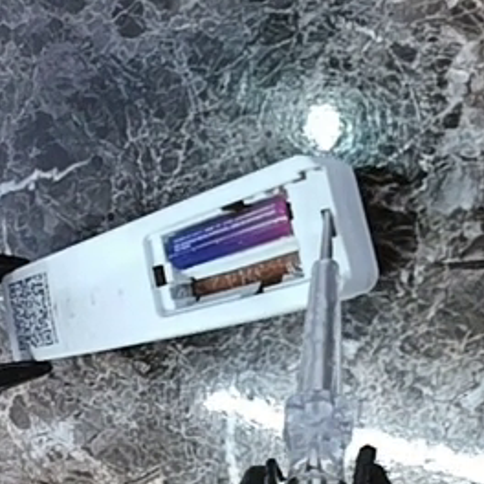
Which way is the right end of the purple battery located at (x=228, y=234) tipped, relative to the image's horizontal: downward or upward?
Upward.

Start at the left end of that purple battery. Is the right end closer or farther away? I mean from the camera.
Closer.

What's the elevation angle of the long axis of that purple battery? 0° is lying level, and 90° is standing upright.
0 degrees.

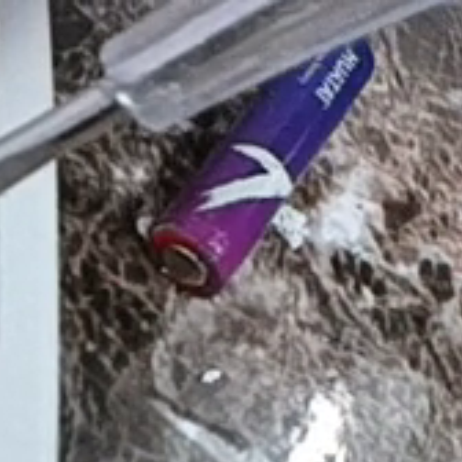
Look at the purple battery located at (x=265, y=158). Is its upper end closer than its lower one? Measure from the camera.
No.

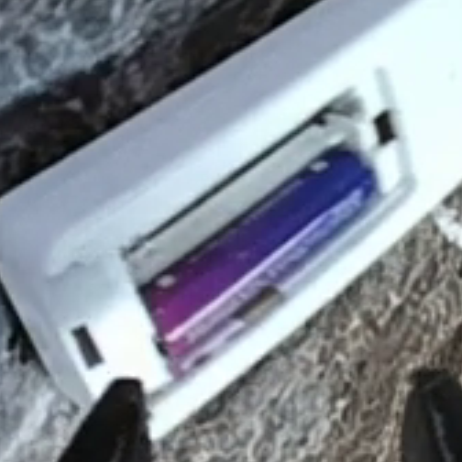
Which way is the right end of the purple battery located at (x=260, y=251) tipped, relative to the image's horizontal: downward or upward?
Upward.

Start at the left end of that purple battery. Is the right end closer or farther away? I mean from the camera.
Farther away.

